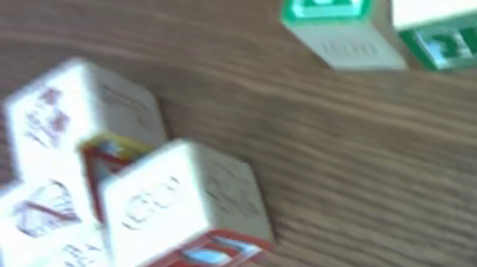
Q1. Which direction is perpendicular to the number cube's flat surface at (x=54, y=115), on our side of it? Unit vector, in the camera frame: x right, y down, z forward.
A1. (-0.62, -0.33, -0.71)

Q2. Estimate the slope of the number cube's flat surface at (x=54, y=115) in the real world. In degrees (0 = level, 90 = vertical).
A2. 1°

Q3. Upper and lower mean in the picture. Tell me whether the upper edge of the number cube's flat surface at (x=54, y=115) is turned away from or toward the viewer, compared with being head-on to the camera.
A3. Away

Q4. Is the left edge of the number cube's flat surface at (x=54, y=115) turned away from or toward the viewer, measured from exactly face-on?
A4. Away

